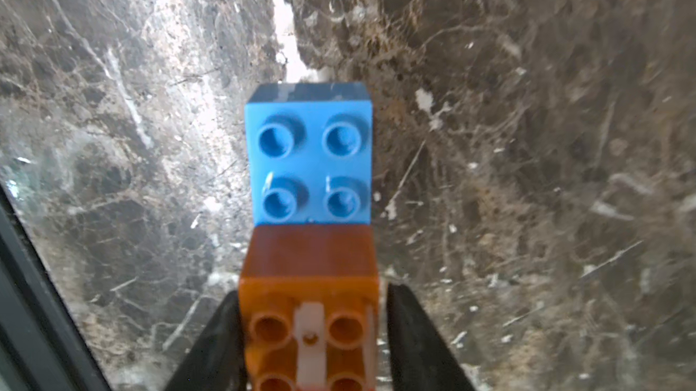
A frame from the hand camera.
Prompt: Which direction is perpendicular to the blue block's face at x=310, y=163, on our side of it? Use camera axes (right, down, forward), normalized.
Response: x=0.08, y=0.44, z=-0.89

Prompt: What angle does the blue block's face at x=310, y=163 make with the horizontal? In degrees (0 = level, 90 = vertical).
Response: 4 deg

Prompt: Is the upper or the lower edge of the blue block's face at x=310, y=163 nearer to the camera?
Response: upper

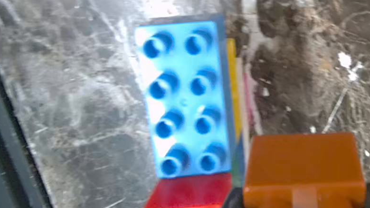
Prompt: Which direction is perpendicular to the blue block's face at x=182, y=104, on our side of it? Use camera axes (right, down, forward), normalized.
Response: x=-0.19, y=0.38, z=-0.90

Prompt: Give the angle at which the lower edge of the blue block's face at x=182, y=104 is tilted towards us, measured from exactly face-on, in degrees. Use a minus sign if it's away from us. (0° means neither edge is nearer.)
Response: -23

